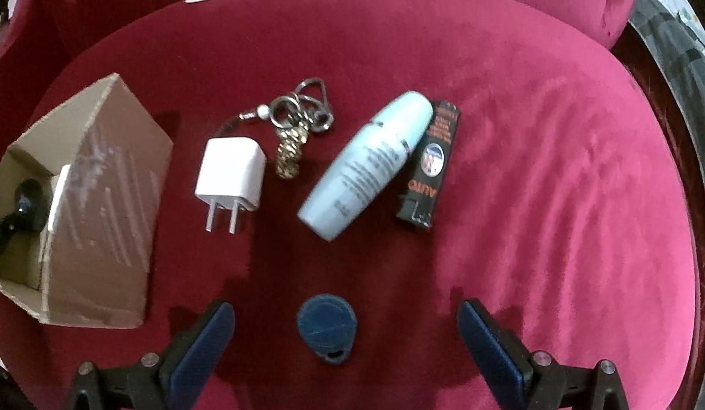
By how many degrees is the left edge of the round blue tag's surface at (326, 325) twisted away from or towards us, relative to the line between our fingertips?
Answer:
0°.
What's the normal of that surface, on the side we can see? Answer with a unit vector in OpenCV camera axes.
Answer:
[0.01, -0.39, -0.92]
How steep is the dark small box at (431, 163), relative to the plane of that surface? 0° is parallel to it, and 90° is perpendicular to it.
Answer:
5°.
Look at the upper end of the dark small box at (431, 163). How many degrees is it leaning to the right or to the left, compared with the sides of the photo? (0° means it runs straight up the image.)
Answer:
18° right.
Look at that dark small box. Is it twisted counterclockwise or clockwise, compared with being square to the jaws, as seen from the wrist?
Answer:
CW.
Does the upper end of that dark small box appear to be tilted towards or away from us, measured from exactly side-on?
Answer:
Away.
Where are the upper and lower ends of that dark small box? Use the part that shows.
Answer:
(450, 102) and (410, 223)
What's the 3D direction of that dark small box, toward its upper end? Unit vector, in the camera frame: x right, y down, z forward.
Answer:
[0.39, -0.88, 0.28]
